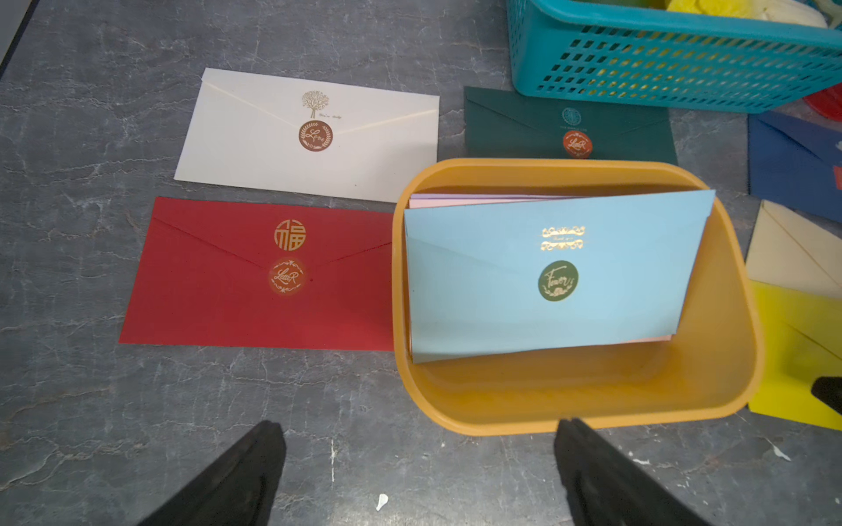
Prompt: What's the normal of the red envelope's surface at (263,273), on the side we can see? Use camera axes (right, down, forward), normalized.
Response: x=0.11, y=-0.23, z=-0.97

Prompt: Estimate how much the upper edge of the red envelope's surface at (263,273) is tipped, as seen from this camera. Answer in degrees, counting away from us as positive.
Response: 12

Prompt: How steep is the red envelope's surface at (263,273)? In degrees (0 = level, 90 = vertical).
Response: 0 deg.

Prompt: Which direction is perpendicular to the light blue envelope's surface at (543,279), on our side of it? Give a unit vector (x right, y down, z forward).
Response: x=0.10, y=0.32, z=-0.94

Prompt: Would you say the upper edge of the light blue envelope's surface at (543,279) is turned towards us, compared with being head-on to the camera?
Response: Yes.

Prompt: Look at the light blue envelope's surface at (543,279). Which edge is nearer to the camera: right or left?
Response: Left.

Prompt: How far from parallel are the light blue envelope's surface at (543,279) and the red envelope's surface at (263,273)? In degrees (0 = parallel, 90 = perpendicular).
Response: 32 deg.

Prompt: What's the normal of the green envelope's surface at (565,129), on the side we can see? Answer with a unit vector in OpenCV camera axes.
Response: x=0.10, y=-0.25, z=-0.96

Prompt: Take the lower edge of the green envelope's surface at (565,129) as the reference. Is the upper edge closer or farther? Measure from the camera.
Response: Farther.

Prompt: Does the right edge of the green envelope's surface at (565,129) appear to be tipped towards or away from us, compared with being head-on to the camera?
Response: Away.

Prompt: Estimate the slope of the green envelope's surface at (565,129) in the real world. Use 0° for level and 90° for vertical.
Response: 1 deg.

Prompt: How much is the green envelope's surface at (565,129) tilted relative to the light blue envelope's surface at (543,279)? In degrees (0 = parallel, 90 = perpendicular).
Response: 33 deg.

